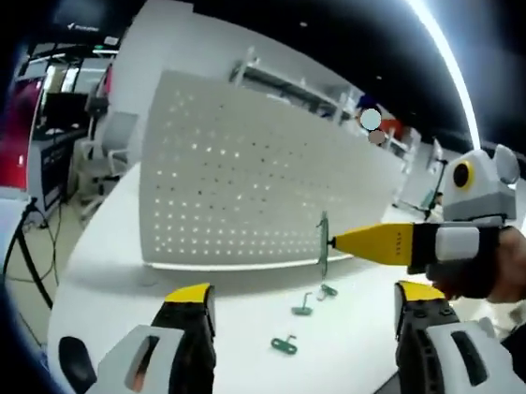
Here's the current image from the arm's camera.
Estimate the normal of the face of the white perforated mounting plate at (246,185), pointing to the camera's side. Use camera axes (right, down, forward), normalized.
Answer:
x=0.36, y=0.38, z=-0.85
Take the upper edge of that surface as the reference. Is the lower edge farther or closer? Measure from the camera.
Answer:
Farther
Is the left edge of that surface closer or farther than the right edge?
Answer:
Closer
